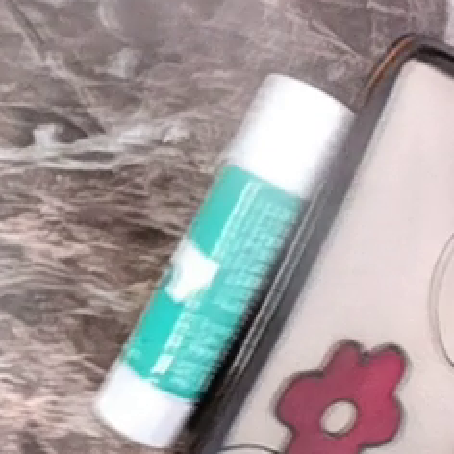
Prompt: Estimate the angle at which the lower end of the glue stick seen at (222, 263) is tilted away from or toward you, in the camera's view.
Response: Away from me by 6 deg

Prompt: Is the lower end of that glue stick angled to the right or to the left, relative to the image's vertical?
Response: To the left

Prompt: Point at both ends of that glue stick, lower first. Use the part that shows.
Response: (131, 439) and (309, 85)

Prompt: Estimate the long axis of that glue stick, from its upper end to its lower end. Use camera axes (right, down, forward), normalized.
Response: x=-0.45, y=0.89, z=0.05

